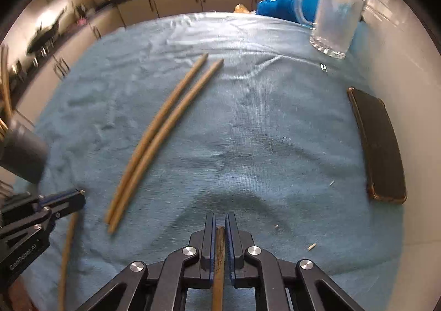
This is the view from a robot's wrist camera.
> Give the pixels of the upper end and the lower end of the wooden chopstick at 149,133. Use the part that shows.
208,54 and 106,222
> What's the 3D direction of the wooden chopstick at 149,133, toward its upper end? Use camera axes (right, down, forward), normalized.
x=0.37, y=-0.85, z=0.37
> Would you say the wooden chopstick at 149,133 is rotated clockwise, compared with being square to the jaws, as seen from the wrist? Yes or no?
Yes
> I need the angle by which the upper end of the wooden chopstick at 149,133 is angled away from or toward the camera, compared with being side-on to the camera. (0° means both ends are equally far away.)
25° away
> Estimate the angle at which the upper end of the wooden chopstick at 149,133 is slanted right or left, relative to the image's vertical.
31° right
